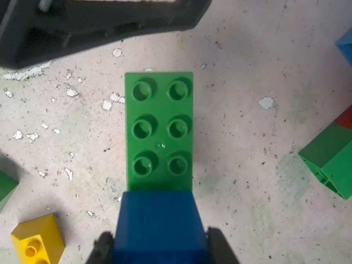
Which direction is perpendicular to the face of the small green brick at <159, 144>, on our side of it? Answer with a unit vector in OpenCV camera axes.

[0.16, 0.16, -0.97]

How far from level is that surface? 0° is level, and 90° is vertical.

5 degrees

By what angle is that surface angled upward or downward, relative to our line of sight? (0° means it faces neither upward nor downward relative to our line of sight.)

12 degrees downward

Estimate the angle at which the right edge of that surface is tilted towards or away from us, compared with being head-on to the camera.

6 degrees away from us

